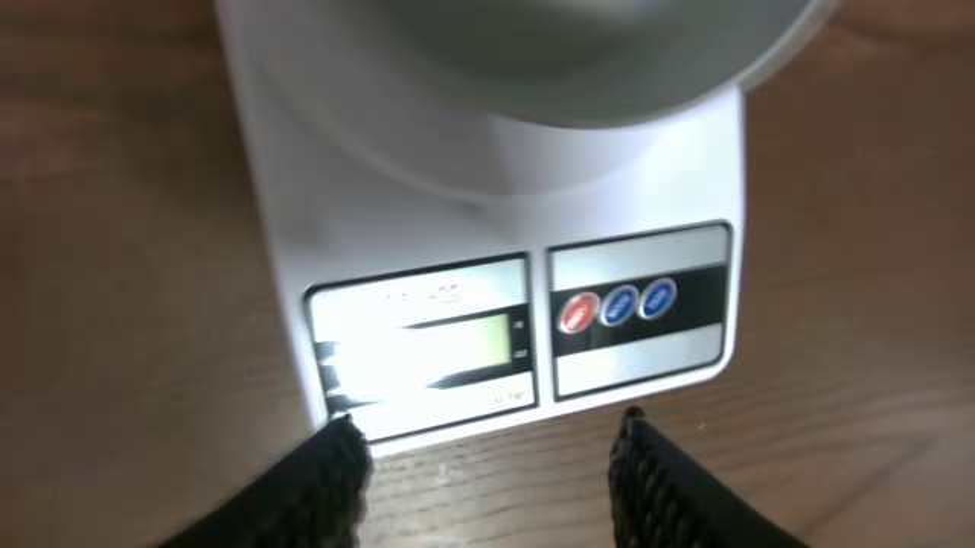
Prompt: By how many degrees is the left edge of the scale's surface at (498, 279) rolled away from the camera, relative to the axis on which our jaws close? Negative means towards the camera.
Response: -14

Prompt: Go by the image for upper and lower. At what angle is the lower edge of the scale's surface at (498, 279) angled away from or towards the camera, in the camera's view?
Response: Away by 17 deg

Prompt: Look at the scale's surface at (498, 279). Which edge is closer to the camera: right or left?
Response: Left

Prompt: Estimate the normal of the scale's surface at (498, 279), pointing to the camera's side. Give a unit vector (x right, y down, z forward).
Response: [0.24, 0.27, -0.93]

